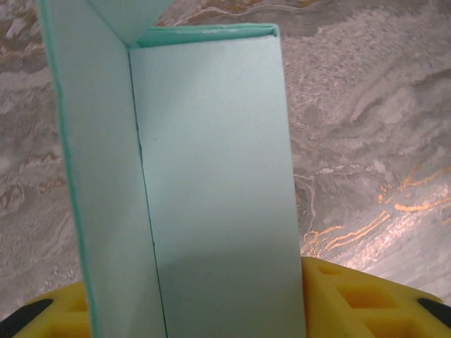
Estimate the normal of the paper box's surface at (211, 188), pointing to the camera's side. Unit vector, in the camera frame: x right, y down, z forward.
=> [0.02, 0.06, -1.00]
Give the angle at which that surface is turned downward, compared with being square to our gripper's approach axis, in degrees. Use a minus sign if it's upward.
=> -22
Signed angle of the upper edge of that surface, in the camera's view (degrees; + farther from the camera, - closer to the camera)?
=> -7
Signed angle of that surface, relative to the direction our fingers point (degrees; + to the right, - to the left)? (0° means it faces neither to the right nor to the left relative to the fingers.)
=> 3
